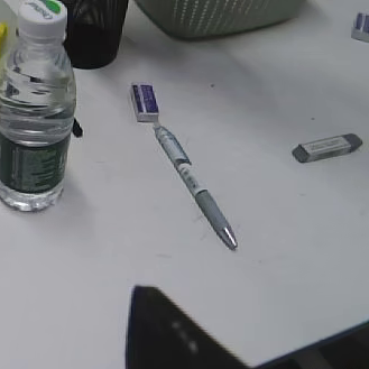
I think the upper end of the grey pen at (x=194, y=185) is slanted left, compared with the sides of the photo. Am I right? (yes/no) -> Yes.
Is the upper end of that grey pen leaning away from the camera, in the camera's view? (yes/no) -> Yes.
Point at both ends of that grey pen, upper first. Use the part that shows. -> (x=156, y=123) and (x=235, y=249)
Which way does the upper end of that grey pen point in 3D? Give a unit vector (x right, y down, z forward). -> [-0.41, -0.72, 0.56]
